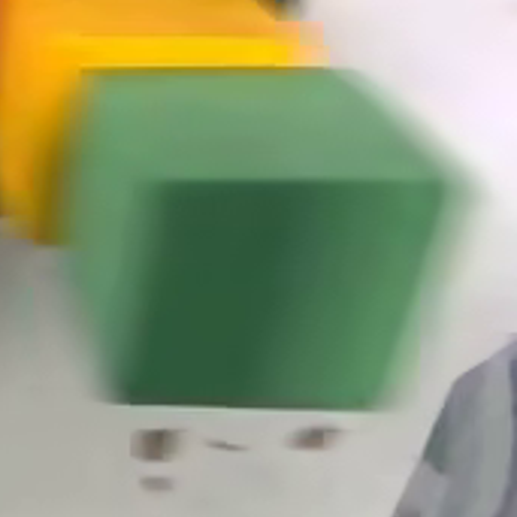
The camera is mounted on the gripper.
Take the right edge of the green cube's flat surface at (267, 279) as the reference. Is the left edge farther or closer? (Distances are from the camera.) closer
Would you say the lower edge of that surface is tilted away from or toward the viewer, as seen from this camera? away
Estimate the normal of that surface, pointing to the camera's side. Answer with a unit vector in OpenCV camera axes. (0.29, 0.49, -0.82)
